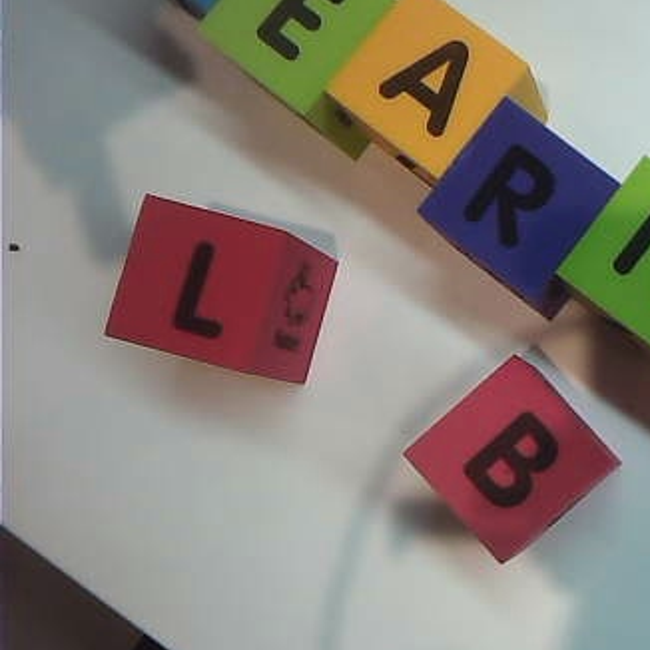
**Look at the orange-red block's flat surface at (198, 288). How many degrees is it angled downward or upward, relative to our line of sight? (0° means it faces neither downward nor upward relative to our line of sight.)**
up by 10 degrees

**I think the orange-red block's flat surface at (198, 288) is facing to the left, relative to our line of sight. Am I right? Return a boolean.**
true

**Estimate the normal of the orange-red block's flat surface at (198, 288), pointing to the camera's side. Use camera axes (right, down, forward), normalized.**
(-0.34, -0.13, -0.93)

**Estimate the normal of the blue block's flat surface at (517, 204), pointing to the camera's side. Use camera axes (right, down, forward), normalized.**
(-0.35, -0.12, -0.93)

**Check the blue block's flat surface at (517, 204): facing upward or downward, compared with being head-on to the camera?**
up

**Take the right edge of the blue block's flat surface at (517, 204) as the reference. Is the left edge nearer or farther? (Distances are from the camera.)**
farther

